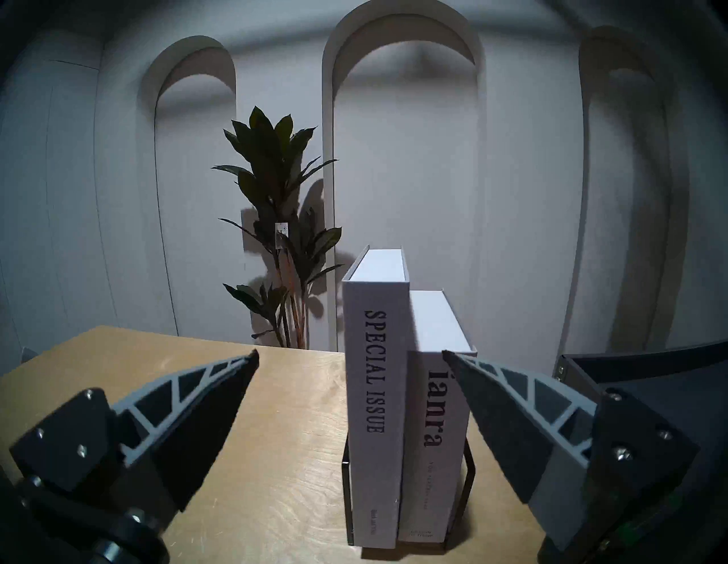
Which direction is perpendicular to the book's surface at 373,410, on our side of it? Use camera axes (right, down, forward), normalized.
x=-0.11, y=0.26, z=-0.96

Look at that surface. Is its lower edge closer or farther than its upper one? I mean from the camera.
Farther

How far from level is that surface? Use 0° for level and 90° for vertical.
90°

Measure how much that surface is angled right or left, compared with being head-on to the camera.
Left by 6°

